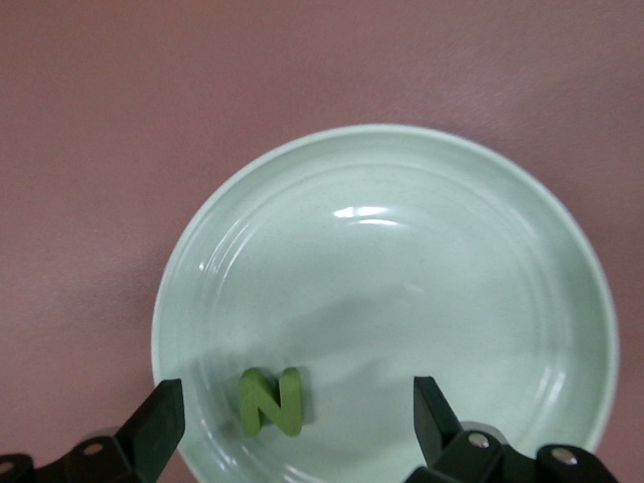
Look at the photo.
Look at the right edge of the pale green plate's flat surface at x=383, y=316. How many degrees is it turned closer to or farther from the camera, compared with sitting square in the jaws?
closer by 4 degrees
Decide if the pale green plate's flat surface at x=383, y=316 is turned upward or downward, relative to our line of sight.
down
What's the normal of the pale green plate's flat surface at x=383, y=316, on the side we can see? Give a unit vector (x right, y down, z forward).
(-0.07, 0.09, -0.99)
